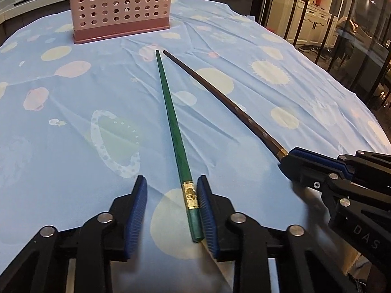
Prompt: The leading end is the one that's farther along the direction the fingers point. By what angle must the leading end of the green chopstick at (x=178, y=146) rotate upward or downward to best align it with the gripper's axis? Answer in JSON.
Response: {"turn": "down", "degrees": 32}

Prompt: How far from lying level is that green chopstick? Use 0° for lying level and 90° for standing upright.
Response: 1 degree.

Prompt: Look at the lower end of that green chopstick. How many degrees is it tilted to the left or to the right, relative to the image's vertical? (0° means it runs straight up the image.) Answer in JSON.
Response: {"direction": "right", "degrees": 13}

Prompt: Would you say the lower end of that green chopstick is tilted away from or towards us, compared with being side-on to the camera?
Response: Towards.

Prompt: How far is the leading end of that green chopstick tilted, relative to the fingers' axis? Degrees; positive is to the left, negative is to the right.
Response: 10

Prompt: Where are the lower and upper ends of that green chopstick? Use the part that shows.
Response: (x=199, y=241) and (x=156, y=50)

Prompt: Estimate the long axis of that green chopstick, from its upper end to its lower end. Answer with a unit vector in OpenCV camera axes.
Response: [0.23, 0.78, -0.58]

